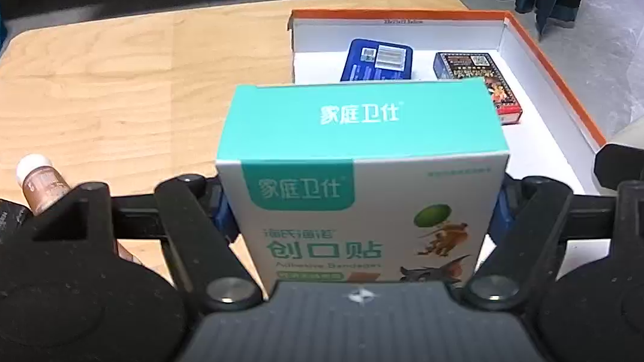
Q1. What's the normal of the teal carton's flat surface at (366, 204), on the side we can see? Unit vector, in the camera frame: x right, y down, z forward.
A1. (-0.04, 0.74, -0.68)

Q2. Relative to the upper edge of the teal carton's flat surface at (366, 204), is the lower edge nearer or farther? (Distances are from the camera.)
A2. Farther

